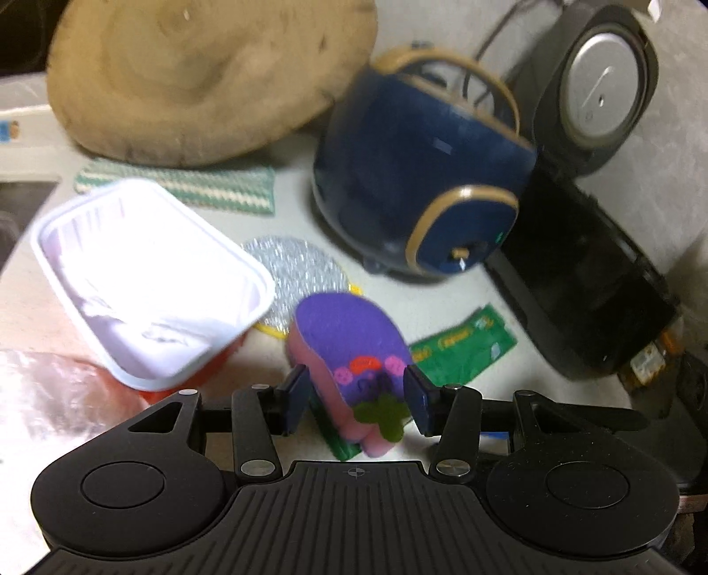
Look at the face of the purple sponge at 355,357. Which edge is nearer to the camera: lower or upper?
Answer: The lower edge.
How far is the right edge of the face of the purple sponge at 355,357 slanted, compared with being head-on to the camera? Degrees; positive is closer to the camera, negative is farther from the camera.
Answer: -21
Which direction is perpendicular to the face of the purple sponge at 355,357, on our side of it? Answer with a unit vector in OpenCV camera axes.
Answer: [0.30, -0.69, -0.66]
